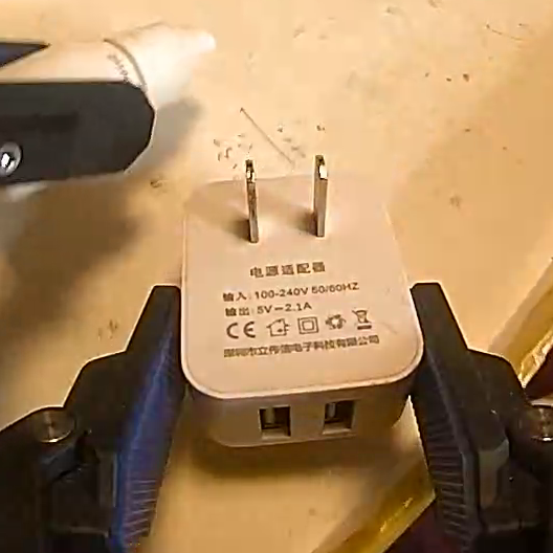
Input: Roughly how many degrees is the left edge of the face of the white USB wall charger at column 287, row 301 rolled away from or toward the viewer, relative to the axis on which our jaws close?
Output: 2 deg away
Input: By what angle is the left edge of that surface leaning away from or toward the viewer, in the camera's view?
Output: 3 deg away
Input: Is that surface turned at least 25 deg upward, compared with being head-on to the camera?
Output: yes
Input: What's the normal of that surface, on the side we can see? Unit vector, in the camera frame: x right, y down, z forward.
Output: (-0.05, -0.58, -0.81)
